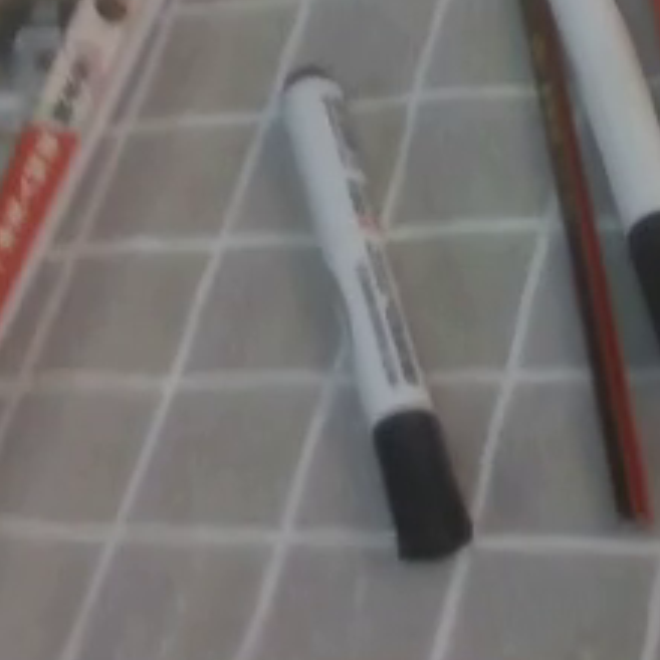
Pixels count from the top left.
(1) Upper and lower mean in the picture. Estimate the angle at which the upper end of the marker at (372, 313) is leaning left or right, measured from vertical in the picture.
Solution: left by 17°
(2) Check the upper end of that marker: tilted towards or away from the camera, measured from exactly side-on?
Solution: away from the camera
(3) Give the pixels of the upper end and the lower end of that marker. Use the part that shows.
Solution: (299, 70) and (444, 557)
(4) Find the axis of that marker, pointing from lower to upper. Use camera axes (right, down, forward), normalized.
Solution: x=-0.20, y=-0.73, z=0.65
